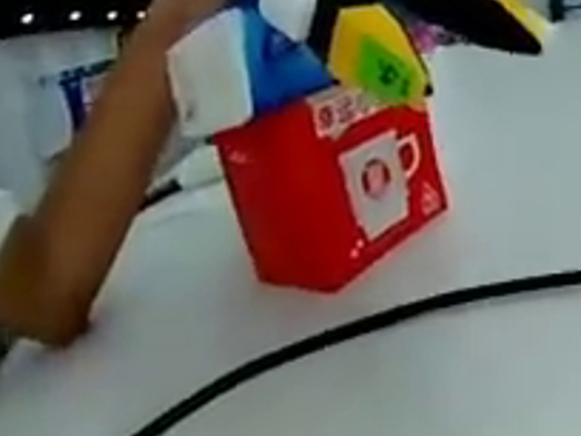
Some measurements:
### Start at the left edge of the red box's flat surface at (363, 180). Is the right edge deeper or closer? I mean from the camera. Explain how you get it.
Normal (right, down, forward): x=0.55, y=0.03, z=-0.84
Result: Deeper

